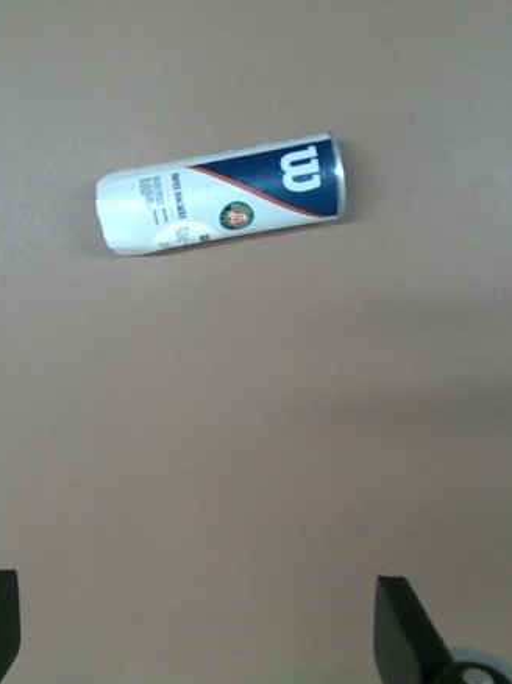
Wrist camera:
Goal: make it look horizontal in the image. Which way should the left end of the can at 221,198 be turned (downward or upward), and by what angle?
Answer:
turn it up by 12°
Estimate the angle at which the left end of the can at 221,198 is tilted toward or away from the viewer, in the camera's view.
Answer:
away by 2°
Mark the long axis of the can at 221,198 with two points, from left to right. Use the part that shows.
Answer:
100,224 and 344,173
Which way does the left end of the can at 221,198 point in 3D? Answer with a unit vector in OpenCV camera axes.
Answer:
[-0.98, 0.19, 0.02]
